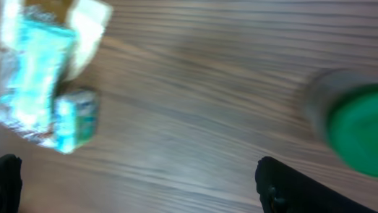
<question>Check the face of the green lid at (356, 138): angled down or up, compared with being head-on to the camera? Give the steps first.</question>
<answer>Normal (right, down, forward): (-0.24, 0.30, -0.92)
Result: Down</answer>
